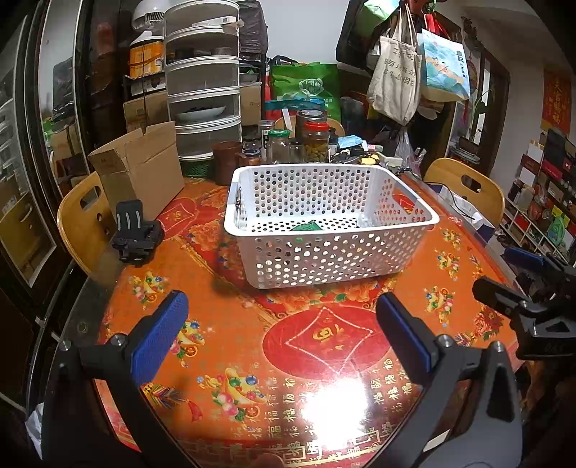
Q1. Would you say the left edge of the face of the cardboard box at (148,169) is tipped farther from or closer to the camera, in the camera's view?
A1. Closer to the camera.

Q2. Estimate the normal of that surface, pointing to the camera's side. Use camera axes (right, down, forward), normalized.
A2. [1.00, 0.09, -0.03]

